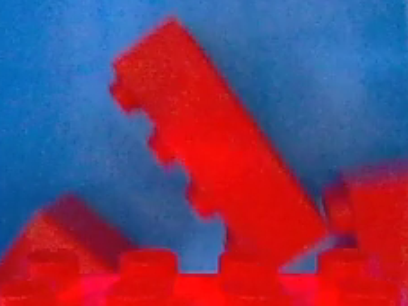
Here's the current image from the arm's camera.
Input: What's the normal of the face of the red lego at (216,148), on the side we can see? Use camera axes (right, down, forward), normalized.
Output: x=-0.06, y=0.03, z=-1.00
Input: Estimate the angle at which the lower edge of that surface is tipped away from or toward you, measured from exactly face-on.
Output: away by 1 degree
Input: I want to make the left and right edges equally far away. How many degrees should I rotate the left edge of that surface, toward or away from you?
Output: turn it toward me by 3 degrees
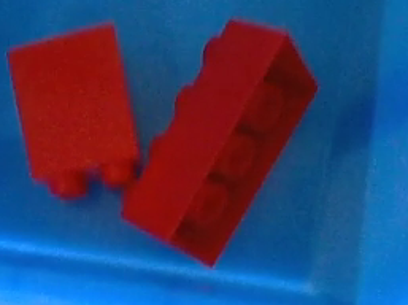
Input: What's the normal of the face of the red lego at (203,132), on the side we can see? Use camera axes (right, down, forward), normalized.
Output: x=-0.28, y=-0.34, z=-0.90
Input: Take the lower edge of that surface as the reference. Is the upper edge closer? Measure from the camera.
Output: nope
